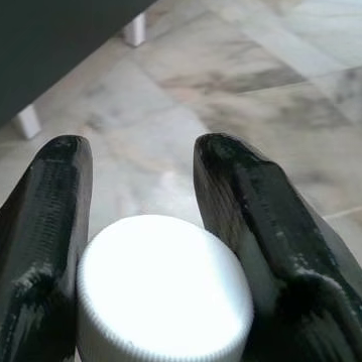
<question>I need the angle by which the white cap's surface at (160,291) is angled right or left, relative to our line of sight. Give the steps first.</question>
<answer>Normal (right, down, forward): x=0.17, y=-0.72, z=-0.68
Result: right by 10°</answer>
